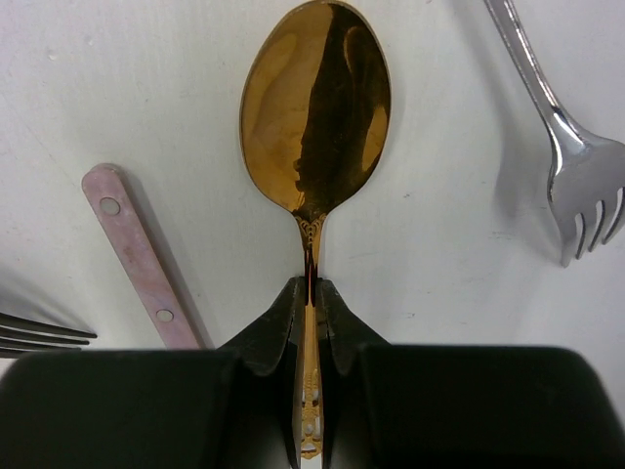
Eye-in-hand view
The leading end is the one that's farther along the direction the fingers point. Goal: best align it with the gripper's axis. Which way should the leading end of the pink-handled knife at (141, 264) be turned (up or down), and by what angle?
turn it 72° down
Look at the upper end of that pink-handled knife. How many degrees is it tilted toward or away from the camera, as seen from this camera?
28° toward
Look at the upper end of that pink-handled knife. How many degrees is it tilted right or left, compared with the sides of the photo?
27° left
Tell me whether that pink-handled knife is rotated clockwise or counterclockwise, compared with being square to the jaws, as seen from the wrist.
counterclockwise
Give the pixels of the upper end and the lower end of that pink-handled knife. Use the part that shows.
(92, 167) and (188, 355)
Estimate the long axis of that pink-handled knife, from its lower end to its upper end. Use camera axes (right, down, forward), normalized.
[-0.19, -0.84, -0.50]
